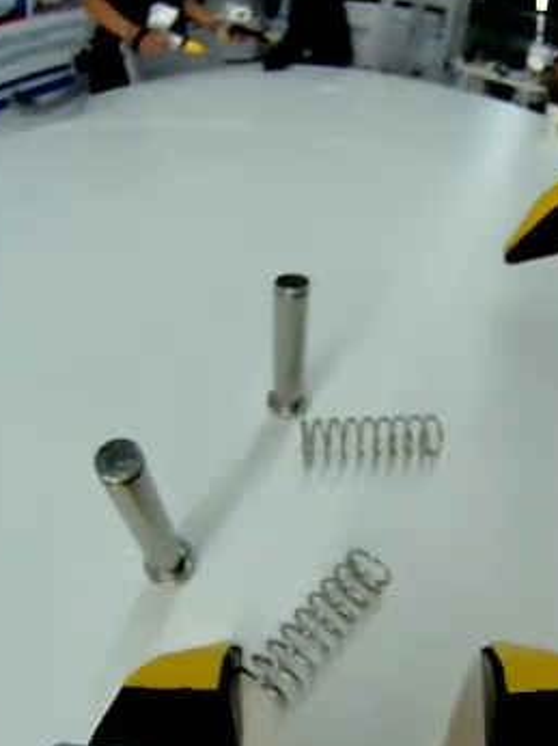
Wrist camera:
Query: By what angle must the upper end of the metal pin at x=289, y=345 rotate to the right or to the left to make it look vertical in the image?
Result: turn it to the left by 1 degree
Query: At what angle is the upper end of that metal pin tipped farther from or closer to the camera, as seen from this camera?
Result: closer to the camera by 41 degrees
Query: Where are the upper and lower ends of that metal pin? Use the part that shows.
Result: x=291, y=274 and x=288, y=417
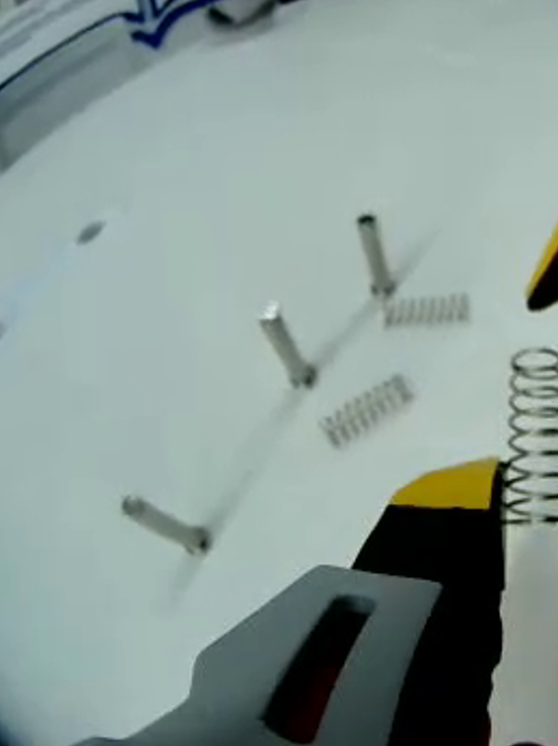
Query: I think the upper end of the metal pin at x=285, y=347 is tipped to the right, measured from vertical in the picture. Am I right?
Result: no
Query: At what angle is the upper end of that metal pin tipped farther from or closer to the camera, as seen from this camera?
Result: closer to the camera by 48 degrees
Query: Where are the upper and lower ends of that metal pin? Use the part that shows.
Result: x=263, y=308 and x=310, y=386
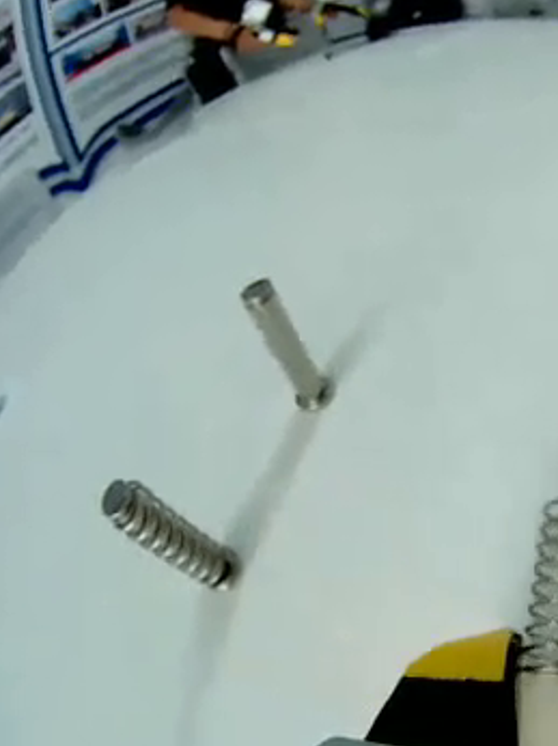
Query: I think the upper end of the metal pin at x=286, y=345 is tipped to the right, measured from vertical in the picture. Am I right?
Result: no
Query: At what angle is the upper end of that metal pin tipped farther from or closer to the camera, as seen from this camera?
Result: closer to the camera by 39 degrees
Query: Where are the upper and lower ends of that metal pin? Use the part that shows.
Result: x=252, y=283 and x=323, y=407
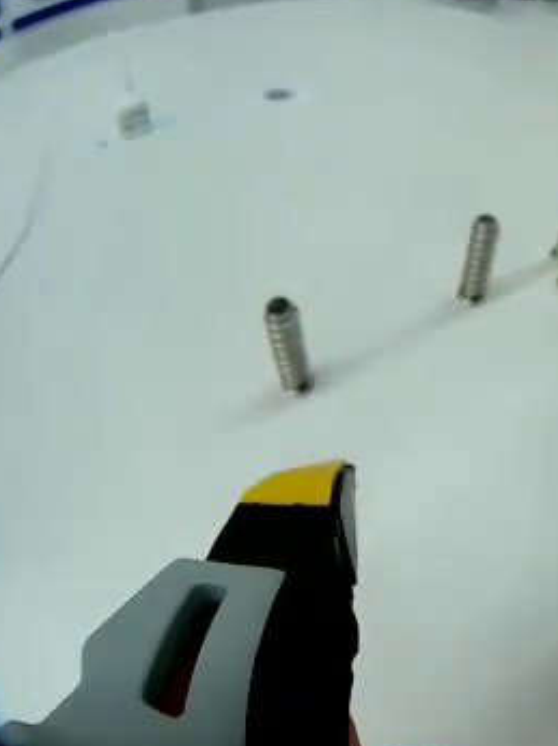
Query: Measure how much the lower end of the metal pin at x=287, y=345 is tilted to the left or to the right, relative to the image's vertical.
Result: to the right by 13 degrees
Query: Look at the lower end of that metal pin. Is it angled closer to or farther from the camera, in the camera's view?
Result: farther from the camera
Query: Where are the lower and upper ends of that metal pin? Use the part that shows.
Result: x=299, y=393 and x=277, y=297
